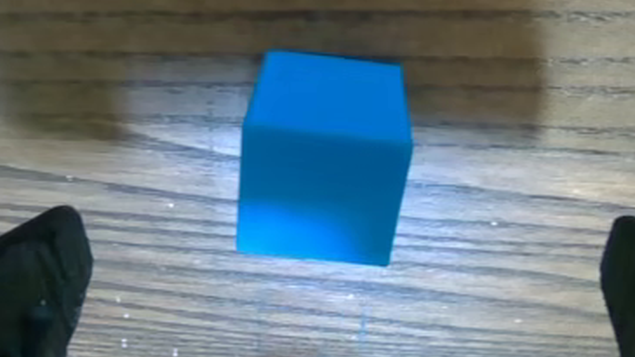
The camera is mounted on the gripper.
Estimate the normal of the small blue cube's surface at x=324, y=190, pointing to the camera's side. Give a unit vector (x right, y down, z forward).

x=-0.04, y=0.56, z=-0.83

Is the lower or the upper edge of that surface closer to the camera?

Upper.

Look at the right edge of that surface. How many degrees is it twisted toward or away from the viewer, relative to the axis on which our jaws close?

Away by 1°.

